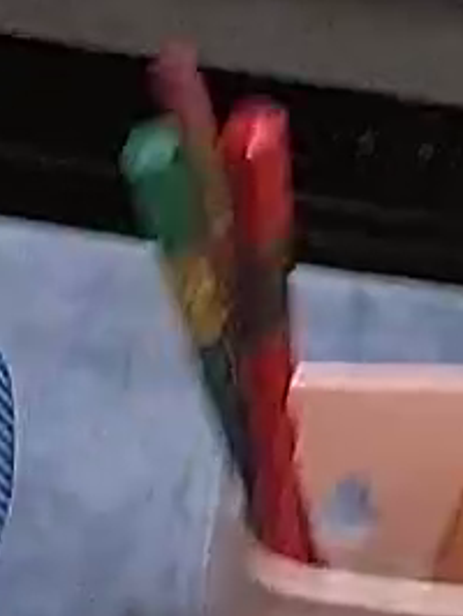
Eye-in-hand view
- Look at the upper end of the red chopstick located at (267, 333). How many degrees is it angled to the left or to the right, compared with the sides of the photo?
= 4° left
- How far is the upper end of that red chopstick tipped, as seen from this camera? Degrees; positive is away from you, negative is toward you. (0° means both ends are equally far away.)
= -50
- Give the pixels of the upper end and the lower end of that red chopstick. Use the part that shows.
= (252, 100) and (282, 566)
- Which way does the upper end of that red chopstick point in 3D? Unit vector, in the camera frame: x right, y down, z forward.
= x=-0.06, y=-0.68, z=-0.73
